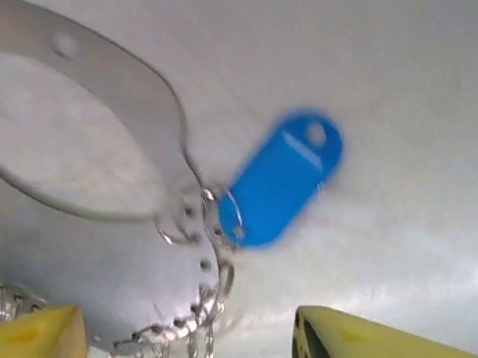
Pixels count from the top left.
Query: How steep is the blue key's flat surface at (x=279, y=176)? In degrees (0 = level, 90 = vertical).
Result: 2 deg.
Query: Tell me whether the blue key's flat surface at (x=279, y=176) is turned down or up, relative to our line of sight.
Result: Down.
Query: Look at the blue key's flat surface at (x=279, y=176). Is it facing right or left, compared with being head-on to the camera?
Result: Left.
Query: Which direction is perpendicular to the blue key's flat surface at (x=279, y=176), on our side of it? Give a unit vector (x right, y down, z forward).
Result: x=-0.30, y=0.23, z=-0.92
